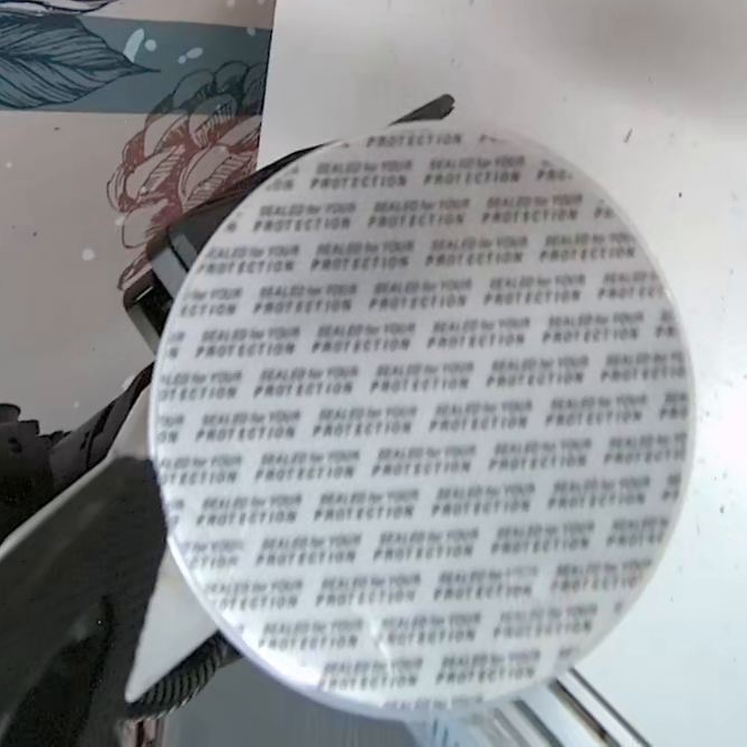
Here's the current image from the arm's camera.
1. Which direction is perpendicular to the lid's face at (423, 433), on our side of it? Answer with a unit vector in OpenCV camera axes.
(-0.18, 0.28, -0.94)
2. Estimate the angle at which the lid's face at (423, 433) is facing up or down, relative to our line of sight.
20° down
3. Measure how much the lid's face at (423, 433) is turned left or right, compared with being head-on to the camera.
7° left
